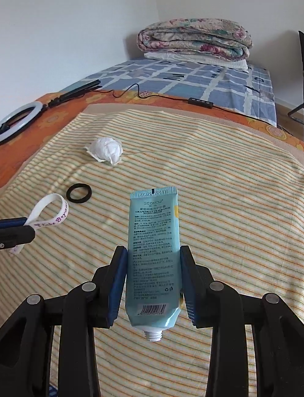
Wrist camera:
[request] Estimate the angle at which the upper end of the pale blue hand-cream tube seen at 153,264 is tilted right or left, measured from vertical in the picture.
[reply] 0 degrees
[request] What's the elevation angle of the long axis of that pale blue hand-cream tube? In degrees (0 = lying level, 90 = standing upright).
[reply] 2 degrees
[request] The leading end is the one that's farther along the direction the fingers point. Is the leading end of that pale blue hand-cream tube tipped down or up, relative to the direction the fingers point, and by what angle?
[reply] 39 degrees up
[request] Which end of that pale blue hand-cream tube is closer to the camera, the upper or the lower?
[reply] the lower end
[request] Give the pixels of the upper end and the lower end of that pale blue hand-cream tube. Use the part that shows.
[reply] 152,186 and 153,340
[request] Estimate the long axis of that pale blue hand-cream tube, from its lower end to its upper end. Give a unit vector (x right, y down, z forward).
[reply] (0.00, -0.79, 0.61)
